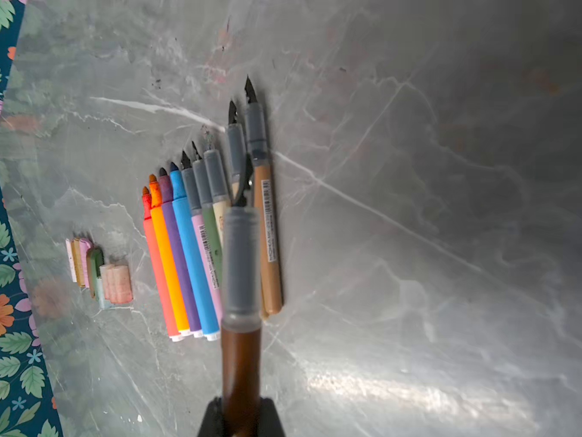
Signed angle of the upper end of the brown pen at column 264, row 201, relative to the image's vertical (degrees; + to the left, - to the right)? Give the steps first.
Ends: upper column 252, row 77; lower column 276, row 314
Result: 6
